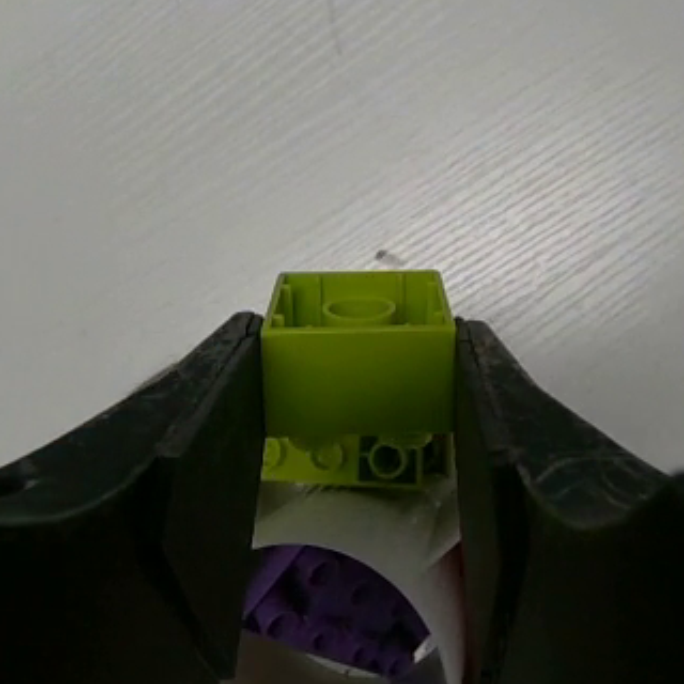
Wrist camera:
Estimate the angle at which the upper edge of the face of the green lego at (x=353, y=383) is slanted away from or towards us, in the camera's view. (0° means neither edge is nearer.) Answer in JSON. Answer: {"direction": "towards", "degrees": 23}
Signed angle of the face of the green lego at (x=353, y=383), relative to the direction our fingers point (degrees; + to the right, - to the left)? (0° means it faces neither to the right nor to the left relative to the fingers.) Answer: 2
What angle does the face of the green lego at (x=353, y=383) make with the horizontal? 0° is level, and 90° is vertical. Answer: 22°
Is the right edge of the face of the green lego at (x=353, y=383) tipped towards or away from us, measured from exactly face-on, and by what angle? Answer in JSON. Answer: {"direction": "towards", "degrees": 1}
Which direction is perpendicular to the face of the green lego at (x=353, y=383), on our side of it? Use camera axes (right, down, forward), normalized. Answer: [-0.03, 0.35, -0.94]
